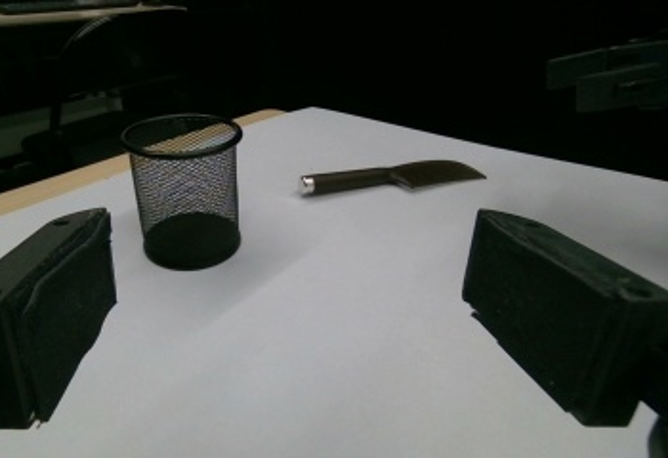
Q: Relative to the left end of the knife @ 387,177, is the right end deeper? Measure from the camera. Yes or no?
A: yes
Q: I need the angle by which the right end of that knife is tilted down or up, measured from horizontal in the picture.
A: 6 degrees up
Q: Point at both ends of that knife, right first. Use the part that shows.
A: 485,167 and 299,186
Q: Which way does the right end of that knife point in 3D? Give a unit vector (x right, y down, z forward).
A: x=0.88, y=-0.12, z=0.45
